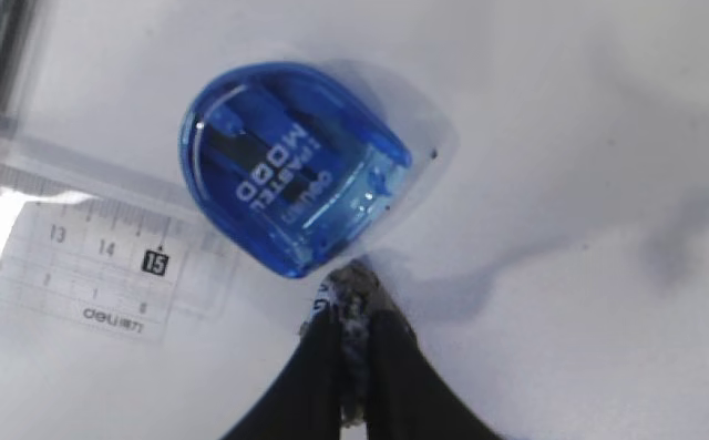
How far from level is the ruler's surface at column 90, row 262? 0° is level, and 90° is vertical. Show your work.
Normal (right, down, forward): (-0.03, 0.24, -0.97)
Up: (0.00, 0.29, -0.96)
Result: 3°.
